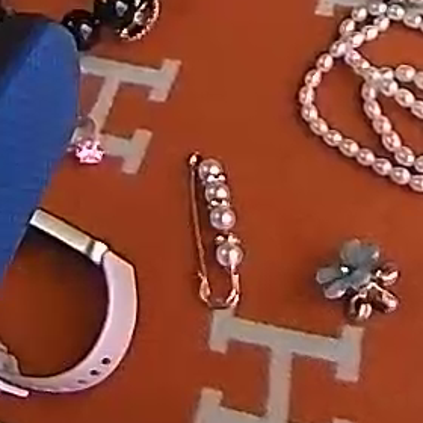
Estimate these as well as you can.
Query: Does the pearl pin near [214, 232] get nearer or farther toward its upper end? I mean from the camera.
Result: Farther.
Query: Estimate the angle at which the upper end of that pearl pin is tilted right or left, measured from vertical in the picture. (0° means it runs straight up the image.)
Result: Left by 7°.
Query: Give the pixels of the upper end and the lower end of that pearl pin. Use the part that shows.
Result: [205, 152] and [225, 310]
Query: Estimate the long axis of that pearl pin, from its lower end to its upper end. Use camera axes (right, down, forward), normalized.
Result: [-0.09, -0.93, 0.35]
